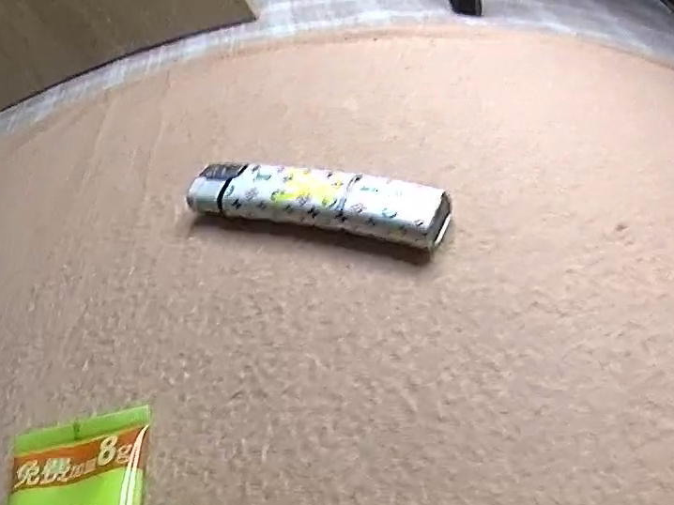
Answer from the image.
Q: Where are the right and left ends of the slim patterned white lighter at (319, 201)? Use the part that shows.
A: (449, 231) and (187, 187)
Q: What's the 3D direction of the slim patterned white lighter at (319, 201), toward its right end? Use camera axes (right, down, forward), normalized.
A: x=0.88, y=0.17, z=-0.44
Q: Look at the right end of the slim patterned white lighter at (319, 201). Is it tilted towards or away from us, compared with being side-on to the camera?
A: Towards
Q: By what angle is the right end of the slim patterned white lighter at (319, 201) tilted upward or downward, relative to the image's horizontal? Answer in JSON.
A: {"direction": "down", "degrees": 10}
